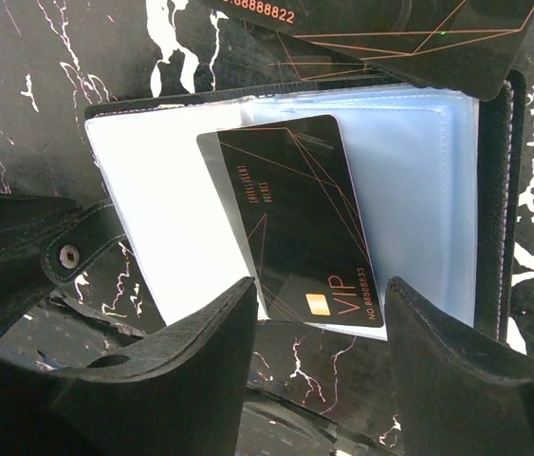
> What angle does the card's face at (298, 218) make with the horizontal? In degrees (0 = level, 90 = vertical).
2 degrees
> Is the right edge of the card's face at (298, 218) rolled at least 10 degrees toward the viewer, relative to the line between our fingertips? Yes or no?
Yes
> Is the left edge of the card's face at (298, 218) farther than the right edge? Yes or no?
Yes
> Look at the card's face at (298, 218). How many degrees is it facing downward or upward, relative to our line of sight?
32 degrees down
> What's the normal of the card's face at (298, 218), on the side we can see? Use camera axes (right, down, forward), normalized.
(-0.47, 0.51, -0.72)
